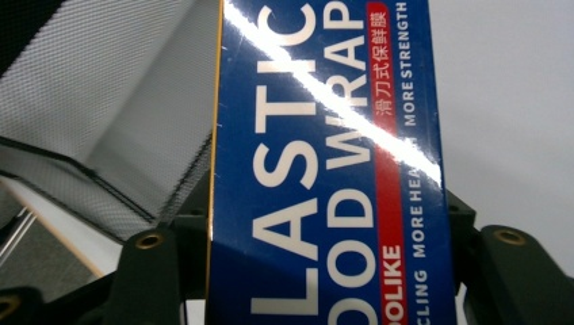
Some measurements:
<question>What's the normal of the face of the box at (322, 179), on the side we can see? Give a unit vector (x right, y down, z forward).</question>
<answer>(-0.07, -0.18, -0.98)</answer>
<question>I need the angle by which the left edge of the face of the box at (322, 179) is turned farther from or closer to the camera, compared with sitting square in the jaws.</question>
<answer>5 deg farther</answer>
